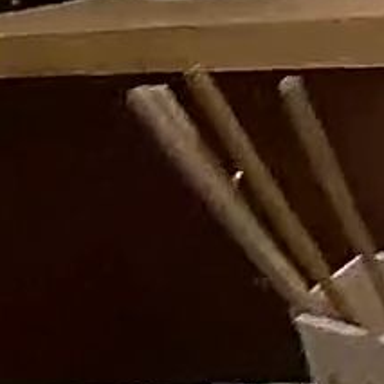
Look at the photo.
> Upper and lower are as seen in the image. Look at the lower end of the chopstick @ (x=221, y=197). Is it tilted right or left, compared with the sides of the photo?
right
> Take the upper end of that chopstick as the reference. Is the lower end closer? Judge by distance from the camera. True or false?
false
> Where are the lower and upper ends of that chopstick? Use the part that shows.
(x=307, y=308) and (x=140, y=82)
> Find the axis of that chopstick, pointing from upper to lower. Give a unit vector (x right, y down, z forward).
(0.59, 0.77, 0.26)
